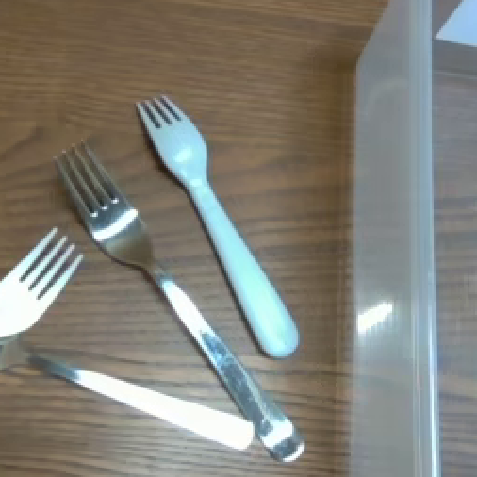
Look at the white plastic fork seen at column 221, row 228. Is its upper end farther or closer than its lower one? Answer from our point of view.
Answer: Farther
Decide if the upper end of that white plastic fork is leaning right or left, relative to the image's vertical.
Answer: Left
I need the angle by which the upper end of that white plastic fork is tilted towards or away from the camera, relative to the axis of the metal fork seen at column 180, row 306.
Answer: Away from the camera by 4°
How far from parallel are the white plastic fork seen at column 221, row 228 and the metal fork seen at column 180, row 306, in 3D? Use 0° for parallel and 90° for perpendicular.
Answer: 12°
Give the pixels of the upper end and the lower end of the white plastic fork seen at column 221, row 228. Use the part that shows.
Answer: column 152, row 95 and column 287, row 356
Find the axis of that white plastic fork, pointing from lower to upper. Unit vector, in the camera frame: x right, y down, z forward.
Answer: (-0.46, -0.87, 0.20)
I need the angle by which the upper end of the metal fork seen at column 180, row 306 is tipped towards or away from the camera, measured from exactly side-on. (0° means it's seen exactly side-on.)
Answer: Away from the camera by 6°
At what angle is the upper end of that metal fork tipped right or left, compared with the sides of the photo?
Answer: Left by 38°
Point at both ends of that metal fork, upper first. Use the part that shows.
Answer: column 61, row 153 and column 298, row 456
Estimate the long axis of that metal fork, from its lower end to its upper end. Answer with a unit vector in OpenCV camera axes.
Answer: (-0.62, -0.77, 0.13)
